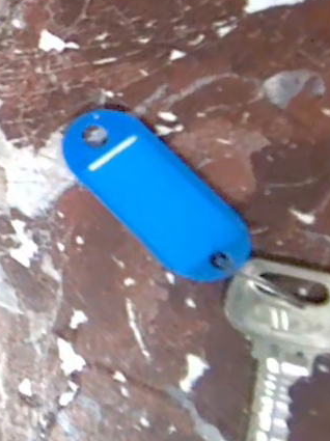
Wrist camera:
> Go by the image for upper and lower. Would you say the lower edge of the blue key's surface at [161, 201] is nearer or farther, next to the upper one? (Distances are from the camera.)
farther
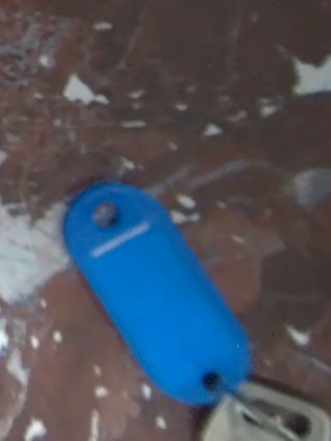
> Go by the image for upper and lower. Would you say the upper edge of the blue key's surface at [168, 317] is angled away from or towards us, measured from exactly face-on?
towards us
